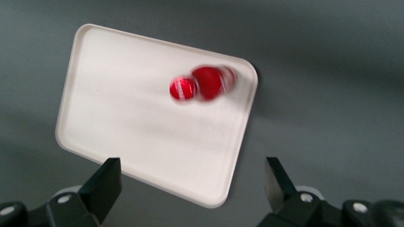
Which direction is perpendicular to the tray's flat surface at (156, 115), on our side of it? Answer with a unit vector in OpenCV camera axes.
[-0.26, 0.15, -0.96]

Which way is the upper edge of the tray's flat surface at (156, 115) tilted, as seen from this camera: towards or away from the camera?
Towards

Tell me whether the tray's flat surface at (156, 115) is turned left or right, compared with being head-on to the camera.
Left

